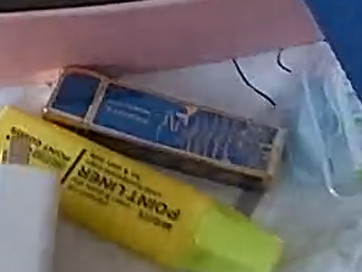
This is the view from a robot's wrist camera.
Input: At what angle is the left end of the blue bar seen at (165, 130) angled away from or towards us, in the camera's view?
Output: 4° towards
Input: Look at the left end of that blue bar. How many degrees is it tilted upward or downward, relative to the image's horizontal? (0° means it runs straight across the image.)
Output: 19° up
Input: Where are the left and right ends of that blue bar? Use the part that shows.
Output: (53, 88) and (279, 165)
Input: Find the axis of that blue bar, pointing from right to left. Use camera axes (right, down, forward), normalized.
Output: [-0.93, -0.36, -0.08]
